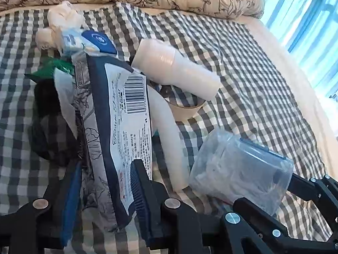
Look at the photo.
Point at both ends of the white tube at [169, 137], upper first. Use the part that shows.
[151, 85] and [183, 190]
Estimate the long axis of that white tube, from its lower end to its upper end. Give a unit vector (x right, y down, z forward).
(-0.31, -0.95, 0.00)
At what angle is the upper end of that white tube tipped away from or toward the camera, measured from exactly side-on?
3° toward
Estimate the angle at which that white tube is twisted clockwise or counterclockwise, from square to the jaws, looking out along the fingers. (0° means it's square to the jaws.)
18° counterclockwise
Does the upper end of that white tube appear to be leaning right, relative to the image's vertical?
no
